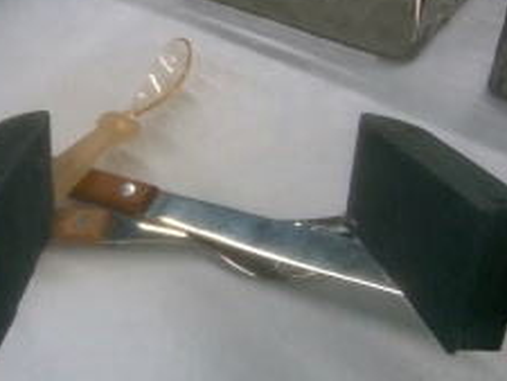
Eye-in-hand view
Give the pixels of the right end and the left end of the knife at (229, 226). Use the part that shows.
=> (403, 276) and (75, 181)
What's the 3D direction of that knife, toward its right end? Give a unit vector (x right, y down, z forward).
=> x=0.95, y=0.23, z=-0.22
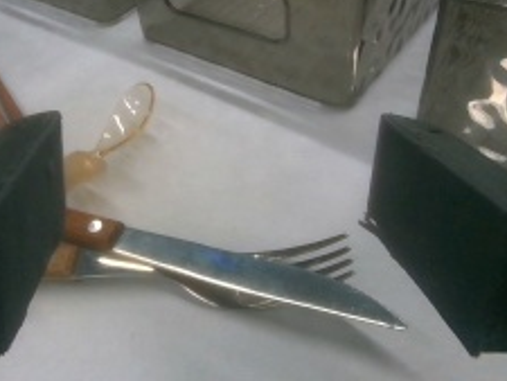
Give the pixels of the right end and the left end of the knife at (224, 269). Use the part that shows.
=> (405, 316) and (61, 225)
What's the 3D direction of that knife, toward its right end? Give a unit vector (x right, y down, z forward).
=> x=0.97, y=0.19, z=-0.13
